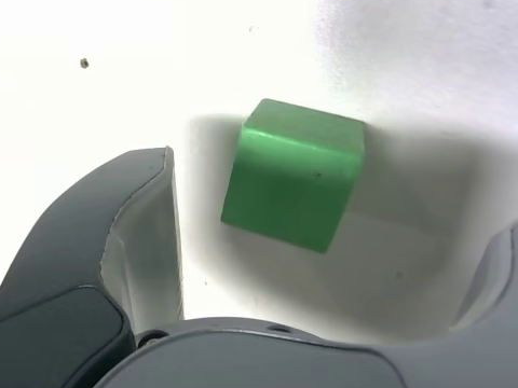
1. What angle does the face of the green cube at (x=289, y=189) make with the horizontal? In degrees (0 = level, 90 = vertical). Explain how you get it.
Normal (right, down, forward): [-0.16, 0.39, -0.91]
Up: [-0.18, 0.43, -0.89]
Result: 3°
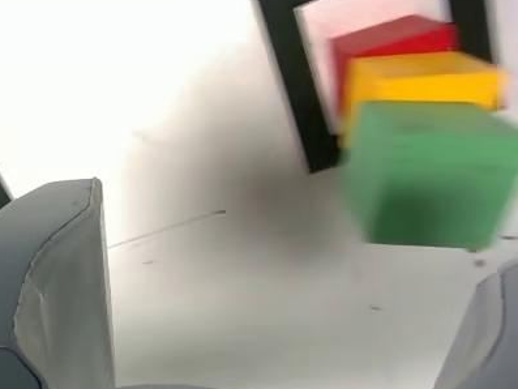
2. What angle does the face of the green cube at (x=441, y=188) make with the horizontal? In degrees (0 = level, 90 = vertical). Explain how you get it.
Normal (right, down, forward): [0.03, 0.43, -0.90]
Up: [0.13, 0.42, -0.90]
Result: 6°
